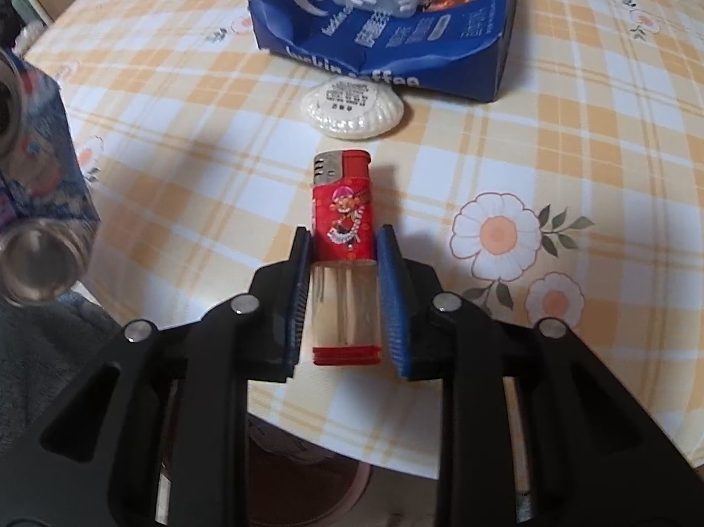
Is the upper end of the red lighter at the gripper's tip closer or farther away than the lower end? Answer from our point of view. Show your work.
Ends: upper (343,150); lower (346,365)
Axis, lower to upper (right, down, forward): [-0.02, -0.99, 0.13]
Result: farther away
